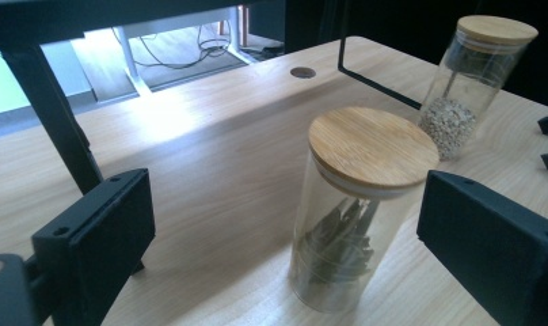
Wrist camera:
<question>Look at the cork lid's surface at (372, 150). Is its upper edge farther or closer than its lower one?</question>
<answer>Farther</answer>
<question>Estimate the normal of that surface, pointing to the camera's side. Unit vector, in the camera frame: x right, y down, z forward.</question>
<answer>[0.04, -0.74, -0.67]</answer>
